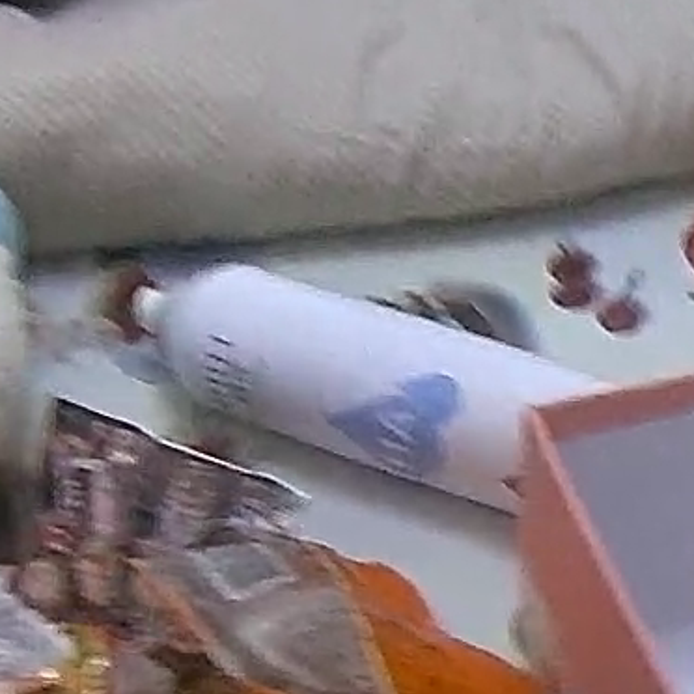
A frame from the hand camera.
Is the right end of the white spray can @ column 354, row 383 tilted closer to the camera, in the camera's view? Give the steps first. Ends: right column 582, row 457; left column 129, row 306
Axis, left to right (right, down, forward): (0.88, 0.28, -0.39)
Result: yep
